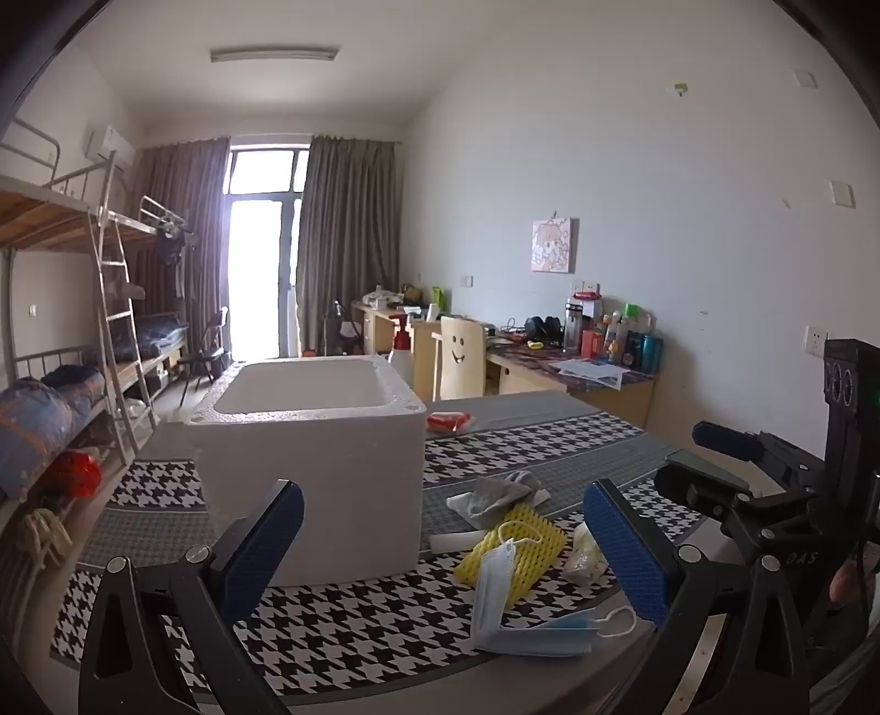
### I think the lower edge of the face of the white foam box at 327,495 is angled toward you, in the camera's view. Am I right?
no

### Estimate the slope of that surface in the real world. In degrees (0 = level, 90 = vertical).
89 degrees

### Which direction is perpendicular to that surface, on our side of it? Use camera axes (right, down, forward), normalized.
x=0.33, y=0.22, z=-0.92

